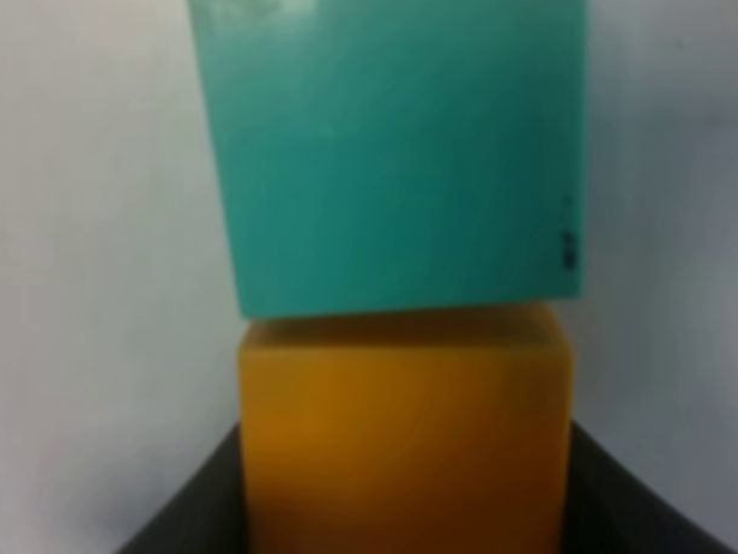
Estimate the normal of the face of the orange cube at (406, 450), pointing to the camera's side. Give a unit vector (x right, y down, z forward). (-0.01, 0.27, -0.96)
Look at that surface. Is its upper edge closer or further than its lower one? closer
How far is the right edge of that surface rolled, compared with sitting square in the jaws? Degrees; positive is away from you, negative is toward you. -2
